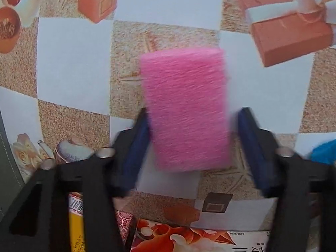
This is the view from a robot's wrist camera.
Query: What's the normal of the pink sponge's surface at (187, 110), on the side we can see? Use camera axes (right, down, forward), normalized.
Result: x=-0.11, y=0.38, z=-0.92
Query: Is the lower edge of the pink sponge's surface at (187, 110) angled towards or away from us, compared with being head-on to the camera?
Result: away
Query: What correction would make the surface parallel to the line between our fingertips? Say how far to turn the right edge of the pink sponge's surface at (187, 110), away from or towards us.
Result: 0°
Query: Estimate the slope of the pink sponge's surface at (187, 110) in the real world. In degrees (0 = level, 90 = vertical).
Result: 3°
